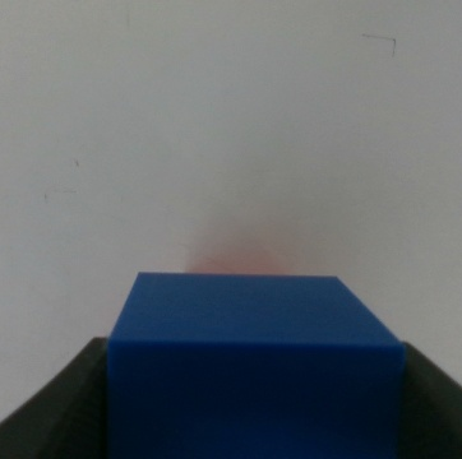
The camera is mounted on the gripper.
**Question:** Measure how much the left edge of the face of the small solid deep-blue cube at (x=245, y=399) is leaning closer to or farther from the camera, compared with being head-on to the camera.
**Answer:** closer to the camera by 8°

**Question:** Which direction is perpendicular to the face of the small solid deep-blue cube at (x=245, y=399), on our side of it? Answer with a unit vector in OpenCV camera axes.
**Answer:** [0.11, -0.10, -0.99]

